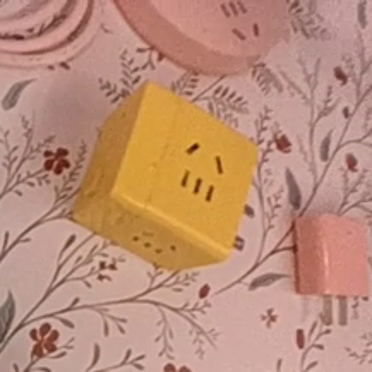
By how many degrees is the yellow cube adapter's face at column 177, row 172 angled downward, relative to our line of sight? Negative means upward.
-16
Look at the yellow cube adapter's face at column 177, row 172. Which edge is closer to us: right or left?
left
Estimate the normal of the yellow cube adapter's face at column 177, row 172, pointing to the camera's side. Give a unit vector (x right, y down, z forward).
x=0.47, y=-0.23, z=-0.86
